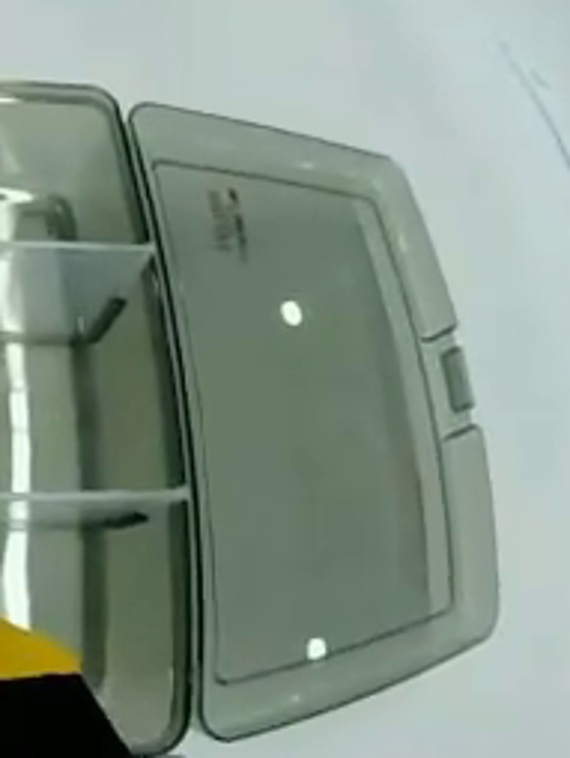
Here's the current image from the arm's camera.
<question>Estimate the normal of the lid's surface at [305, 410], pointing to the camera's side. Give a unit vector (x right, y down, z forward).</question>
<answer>(0.58, -0.31, -0.76)</answer>
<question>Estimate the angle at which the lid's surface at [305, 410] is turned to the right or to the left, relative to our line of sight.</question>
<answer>39° right</answer>
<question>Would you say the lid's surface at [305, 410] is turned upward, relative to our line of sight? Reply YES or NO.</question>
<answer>YES</answer>
